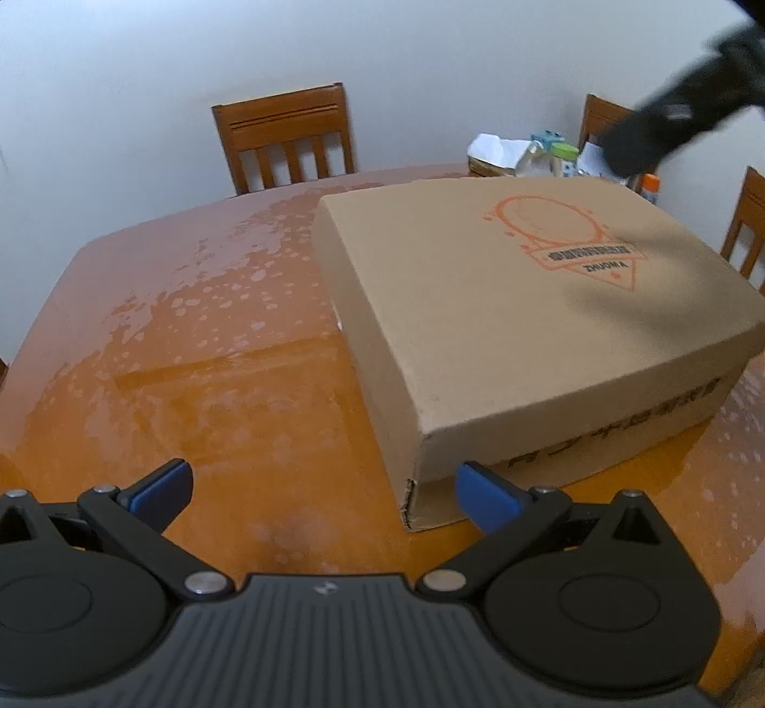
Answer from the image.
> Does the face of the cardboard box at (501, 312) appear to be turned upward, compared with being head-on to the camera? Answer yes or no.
yes
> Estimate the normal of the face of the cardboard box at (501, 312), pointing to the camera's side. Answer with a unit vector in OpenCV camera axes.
x=-0.02, y=-0.73, z=-0.68
